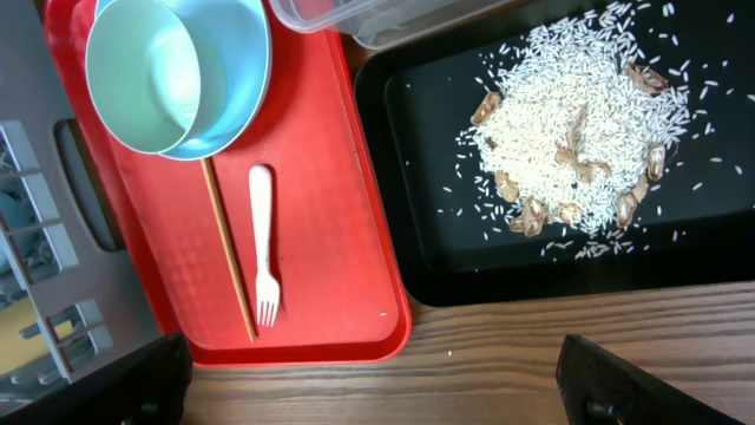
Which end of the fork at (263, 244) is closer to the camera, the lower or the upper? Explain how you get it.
Ends: lower (267, 325); upper (259, 165)
Axis, upper to lower (right, down, forward): x=-0.04, y=0.96, z=0.29
Result: Upper.
